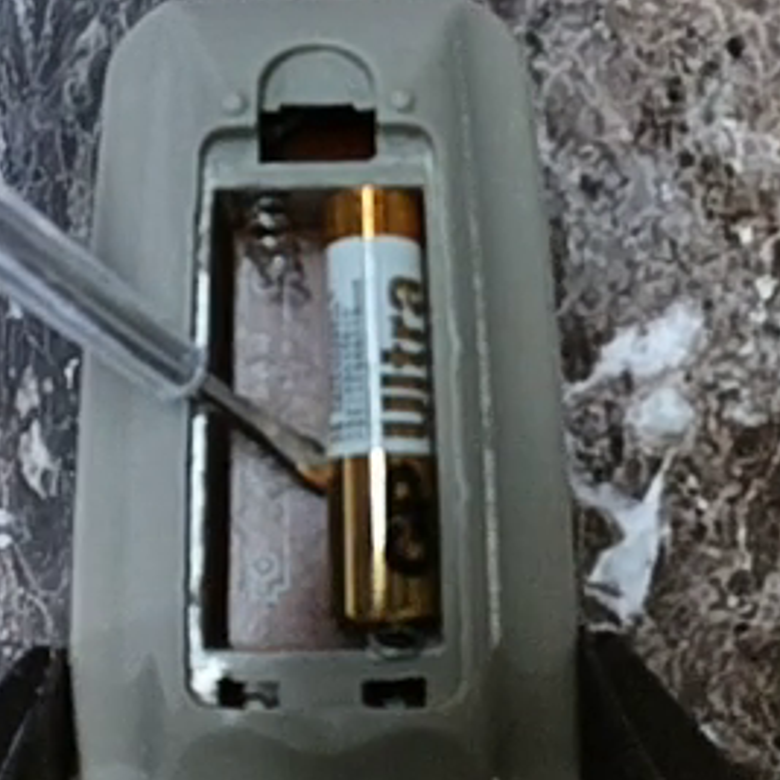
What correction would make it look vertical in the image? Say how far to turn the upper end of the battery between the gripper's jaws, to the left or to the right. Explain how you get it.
Ends: upper (375, 189); lower (383, 635)
Result: turn it 1° right
